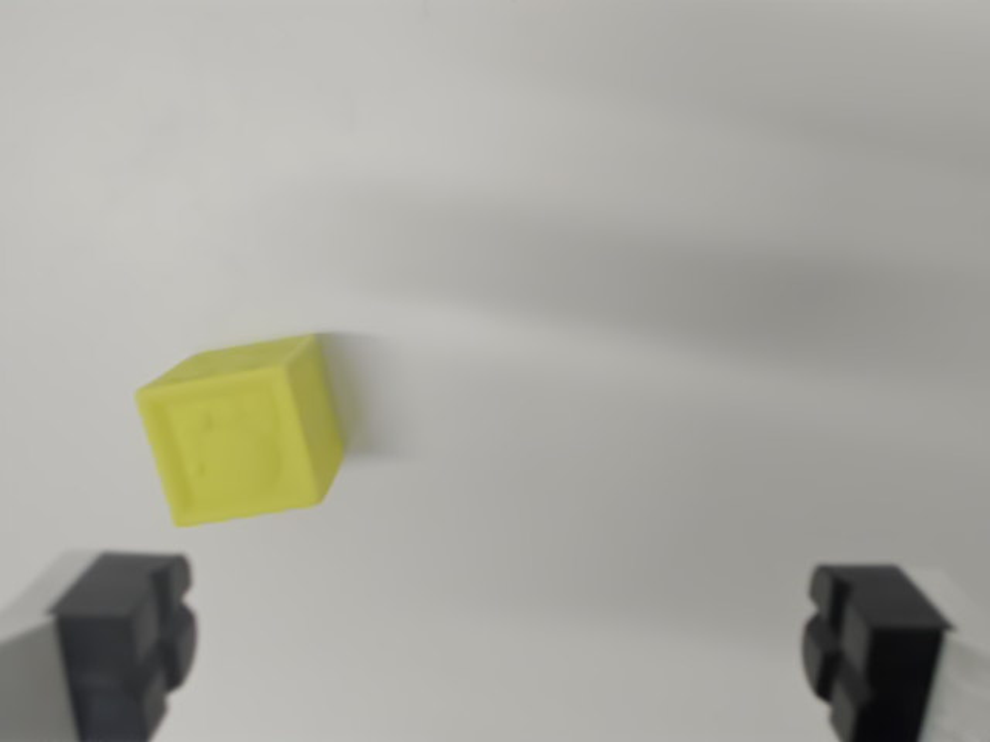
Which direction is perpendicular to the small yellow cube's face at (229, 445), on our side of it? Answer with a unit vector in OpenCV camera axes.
(-0.01, 0.20, -0.98)
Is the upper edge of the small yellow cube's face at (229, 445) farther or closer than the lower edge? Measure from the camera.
Closer.
